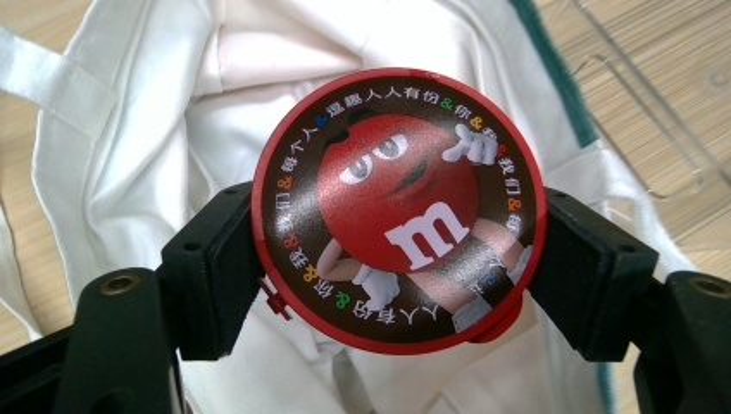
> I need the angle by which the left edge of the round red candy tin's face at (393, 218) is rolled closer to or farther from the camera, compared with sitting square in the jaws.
1° closer to the camera
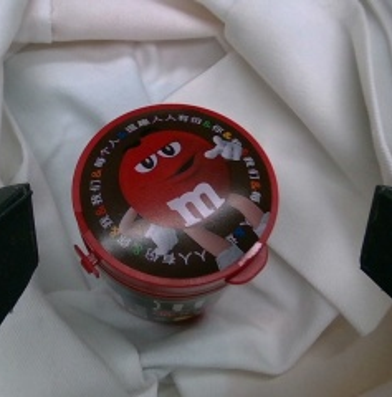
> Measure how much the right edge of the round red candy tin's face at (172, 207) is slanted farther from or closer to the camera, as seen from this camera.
2° farther from the camera
